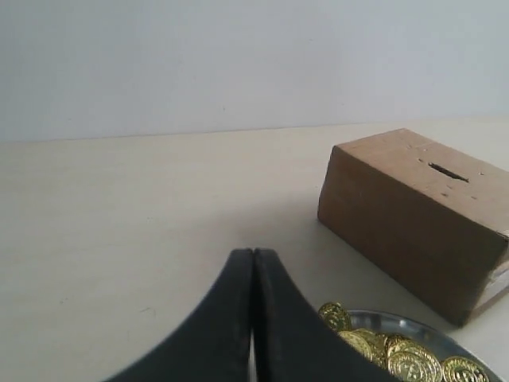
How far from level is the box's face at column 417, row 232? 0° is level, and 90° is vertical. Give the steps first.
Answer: Normal (right, down, forward): x=-0.81, y=0.23, z=-0.54
Up: x=0.09, y=-0.85, z=-0.52
Result: 89°
